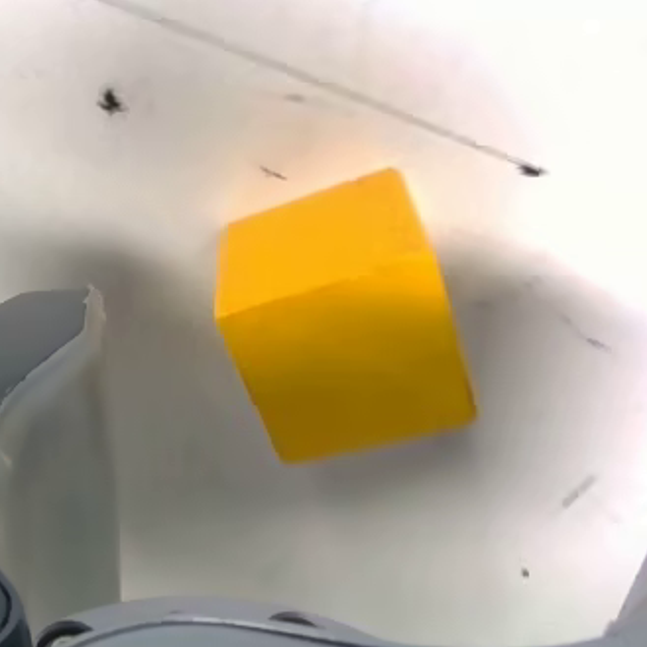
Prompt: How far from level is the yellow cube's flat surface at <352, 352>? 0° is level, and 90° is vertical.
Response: 1 degree

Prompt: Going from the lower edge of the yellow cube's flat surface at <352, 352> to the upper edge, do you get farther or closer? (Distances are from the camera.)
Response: Closer

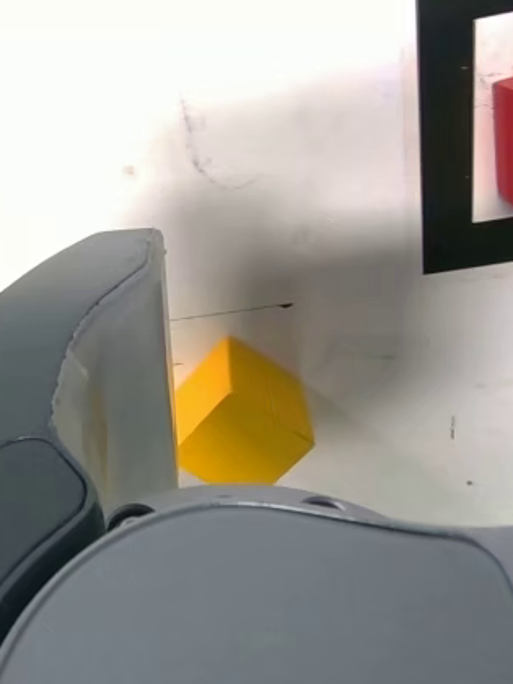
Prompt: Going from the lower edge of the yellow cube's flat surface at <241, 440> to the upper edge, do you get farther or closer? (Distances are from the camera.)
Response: Closer

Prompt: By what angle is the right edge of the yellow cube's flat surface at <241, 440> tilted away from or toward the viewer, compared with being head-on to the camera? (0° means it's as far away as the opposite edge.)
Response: 4 degrees away

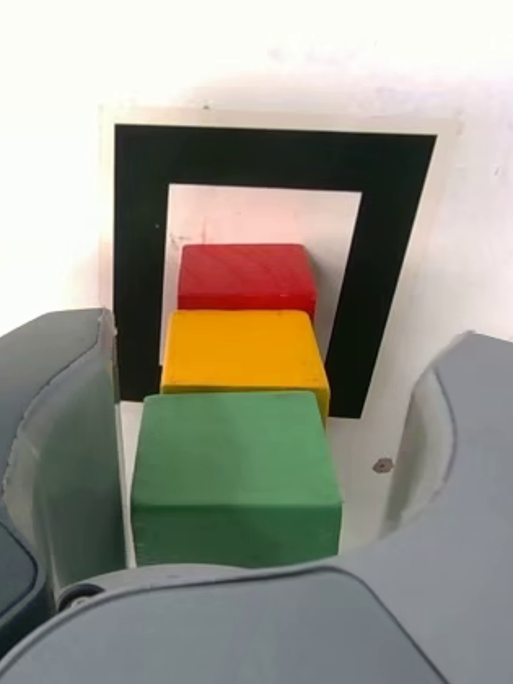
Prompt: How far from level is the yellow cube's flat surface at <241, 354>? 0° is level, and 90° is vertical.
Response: 88 degrees

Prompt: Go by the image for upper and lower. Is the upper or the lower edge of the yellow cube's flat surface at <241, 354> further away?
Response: Upper

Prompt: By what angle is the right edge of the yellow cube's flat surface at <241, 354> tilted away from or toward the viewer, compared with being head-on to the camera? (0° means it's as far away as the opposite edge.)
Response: 2 degrees away

